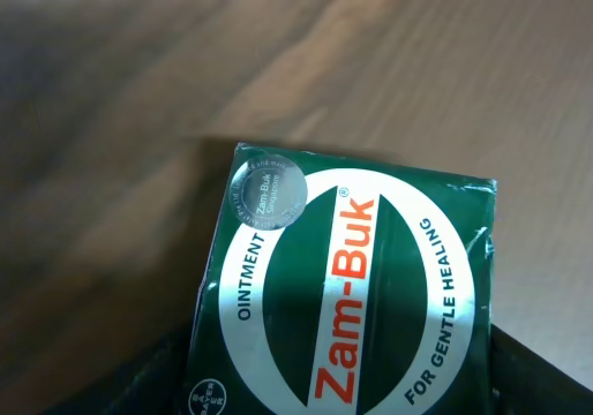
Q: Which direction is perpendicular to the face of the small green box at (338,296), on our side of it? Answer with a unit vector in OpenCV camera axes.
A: (-0.04, -0.25, -0.97)
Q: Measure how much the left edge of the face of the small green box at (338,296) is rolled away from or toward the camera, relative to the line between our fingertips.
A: 2° toward the camera
